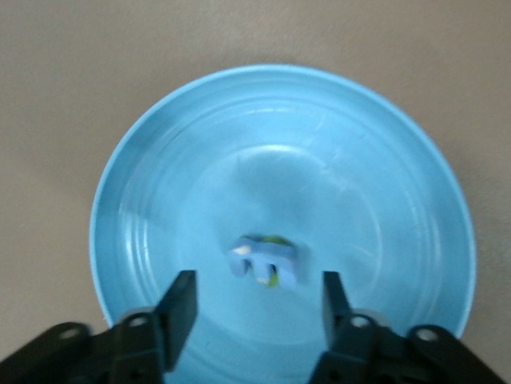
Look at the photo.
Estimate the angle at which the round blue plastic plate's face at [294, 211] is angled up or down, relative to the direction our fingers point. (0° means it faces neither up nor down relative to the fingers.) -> 3 degrees down.
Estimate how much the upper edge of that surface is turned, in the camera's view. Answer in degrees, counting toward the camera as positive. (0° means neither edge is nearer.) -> 15
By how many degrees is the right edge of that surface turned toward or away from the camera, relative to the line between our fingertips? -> 7 degrees toward.
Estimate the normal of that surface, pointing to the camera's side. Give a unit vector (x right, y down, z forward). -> (-0.20, 0.20, -0.96)
